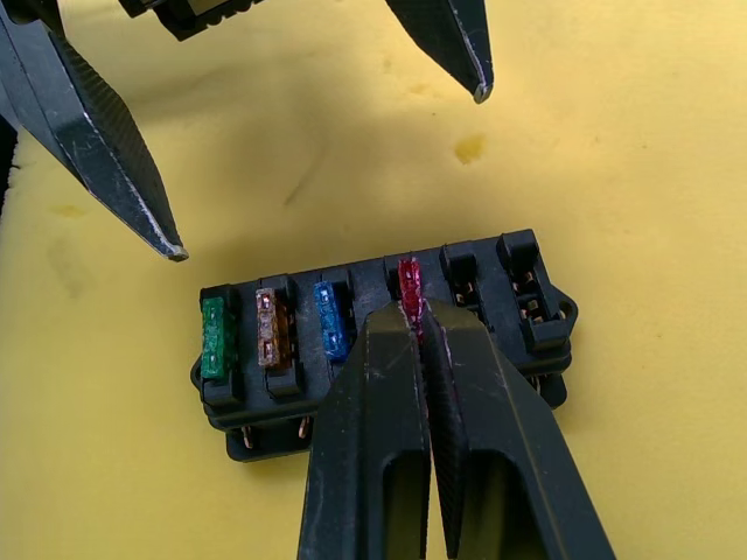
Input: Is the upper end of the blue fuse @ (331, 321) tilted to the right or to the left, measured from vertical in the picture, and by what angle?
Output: 14° left
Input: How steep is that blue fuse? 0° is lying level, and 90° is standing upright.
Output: 0°
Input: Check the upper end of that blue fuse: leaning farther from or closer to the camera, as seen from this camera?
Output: farther
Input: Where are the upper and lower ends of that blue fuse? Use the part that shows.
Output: (321, 282) and (340, 360)
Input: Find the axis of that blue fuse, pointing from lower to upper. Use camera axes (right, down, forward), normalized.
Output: [-0.26, -0.86, 0.44]
